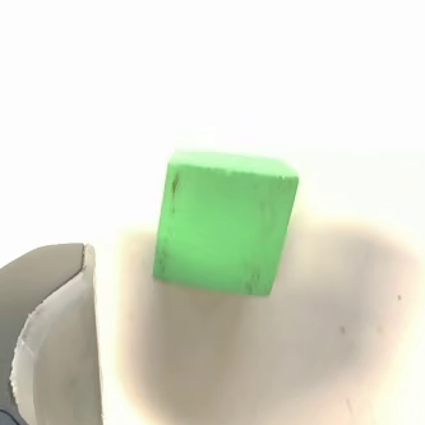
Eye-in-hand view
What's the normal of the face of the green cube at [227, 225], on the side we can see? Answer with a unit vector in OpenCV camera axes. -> x=0.02, y=0.24, z=-0.97
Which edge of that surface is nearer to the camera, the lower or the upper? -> the upper edge
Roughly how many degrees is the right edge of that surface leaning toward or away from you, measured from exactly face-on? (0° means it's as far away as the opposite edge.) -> 3° away from me
